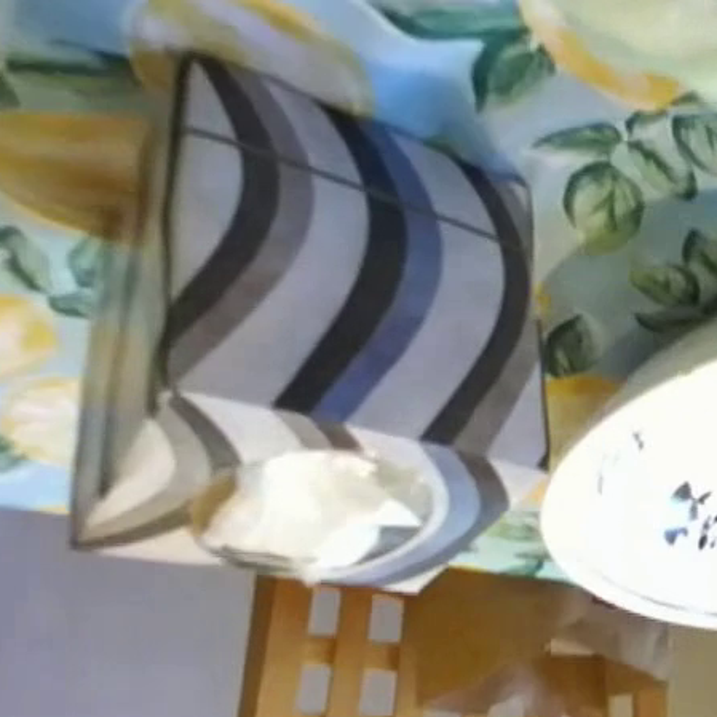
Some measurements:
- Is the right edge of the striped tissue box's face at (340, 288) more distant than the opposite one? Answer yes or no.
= Yes.
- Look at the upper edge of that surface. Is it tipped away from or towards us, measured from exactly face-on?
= Away.
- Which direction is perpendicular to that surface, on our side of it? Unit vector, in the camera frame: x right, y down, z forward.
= x=0.35, y=-0.53, z=-0.77
